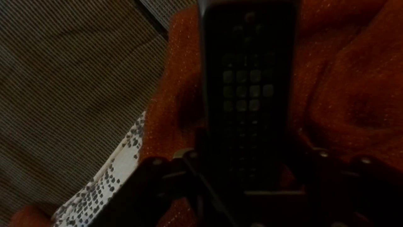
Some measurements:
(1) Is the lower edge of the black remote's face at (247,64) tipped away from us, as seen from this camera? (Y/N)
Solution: Y
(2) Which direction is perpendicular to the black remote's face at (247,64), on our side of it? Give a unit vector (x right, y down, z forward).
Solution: (-0.03, 0.51, -0.86)
